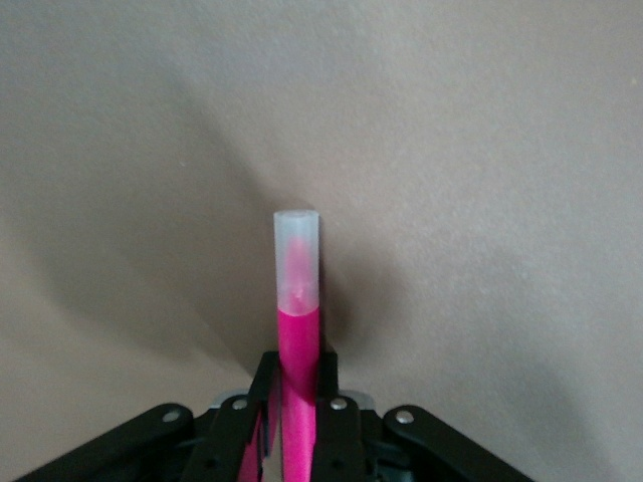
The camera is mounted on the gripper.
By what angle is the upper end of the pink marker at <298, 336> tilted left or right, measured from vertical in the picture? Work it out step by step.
Ends: upper <298, 210>; lower <300, 481>
Result: 0°
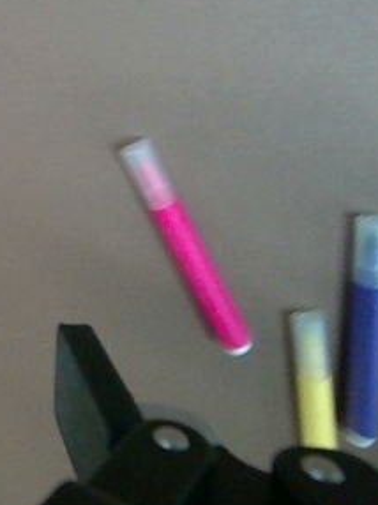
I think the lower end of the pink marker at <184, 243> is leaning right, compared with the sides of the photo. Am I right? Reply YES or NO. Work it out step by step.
Ends: lower <241, 354>; upper <132, 143>
Result: YES
